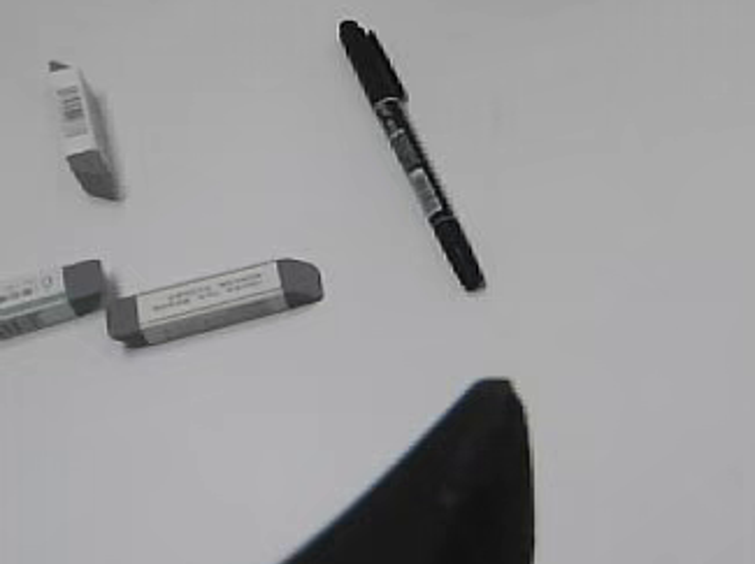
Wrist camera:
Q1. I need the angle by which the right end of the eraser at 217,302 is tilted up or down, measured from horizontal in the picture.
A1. up by 15 degrees

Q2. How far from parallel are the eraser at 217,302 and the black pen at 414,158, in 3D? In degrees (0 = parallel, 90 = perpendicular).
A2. 85 degrees

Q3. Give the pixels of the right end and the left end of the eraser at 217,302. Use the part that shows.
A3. 319,275 and 108,332

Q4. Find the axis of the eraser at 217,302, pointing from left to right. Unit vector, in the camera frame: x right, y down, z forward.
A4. x=0.96, y=-0.27, z=-0.01

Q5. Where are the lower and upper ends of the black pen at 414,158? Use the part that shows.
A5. 474,291 and 350,19

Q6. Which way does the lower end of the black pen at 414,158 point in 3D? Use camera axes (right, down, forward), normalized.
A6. x=0.29, y=0.76, z=-0.59

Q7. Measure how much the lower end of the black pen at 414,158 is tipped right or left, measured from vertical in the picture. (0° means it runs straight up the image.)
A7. right by 24 degrees

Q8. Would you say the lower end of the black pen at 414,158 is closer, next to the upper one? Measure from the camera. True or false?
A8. true

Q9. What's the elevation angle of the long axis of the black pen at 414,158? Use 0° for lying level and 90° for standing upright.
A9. 0 degrees

